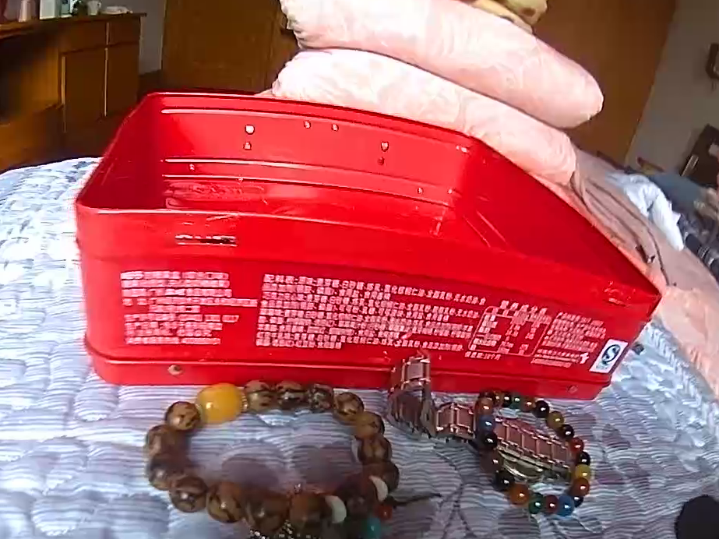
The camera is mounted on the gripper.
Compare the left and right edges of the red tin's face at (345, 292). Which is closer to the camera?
Left.
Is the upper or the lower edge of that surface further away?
Lower.
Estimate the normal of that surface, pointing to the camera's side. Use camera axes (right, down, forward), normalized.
(0.24, 0.51, -0.83)
